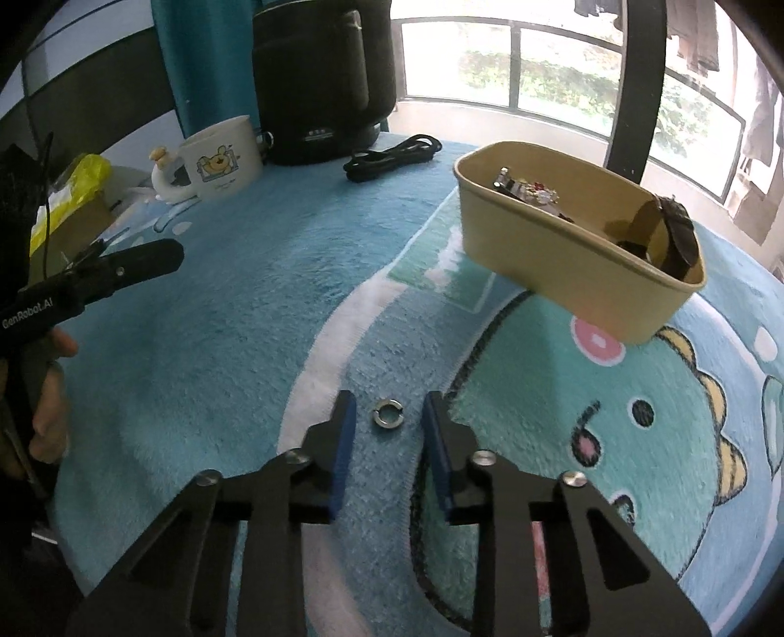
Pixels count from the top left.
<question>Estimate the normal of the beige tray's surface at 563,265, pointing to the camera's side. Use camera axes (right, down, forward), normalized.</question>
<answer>x=-0.65, y=0.68, z=-0.35</answer>
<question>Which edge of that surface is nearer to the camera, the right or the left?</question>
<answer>the right edge</answer>
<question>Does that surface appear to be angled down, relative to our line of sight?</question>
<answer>yep</answer>
